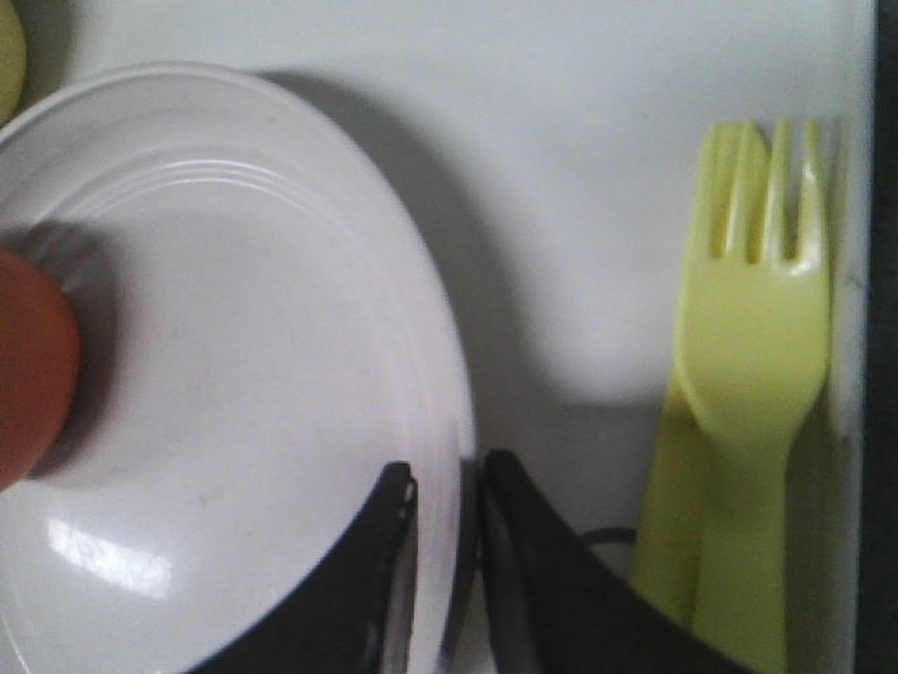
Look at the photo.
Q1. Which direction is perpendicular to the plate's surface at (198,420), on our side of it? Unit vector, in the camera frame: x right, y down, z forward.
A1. x=-0.38, y=-0.12, z=-0.92

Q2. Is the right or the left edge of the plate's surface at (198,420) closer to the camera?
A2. right

